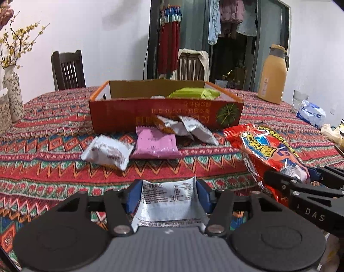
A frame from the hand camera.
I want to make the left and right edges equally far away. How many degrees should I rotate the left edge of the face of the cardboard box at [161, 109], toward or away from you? Turn it 9 degrees away from me
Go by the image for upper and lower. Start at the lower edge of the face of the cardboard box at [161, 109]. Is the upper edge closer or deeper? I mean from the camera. Closer
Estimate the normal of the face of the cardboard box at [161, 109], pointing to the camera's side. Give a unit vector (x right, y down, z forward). (0.19, 0.55, -0.82)
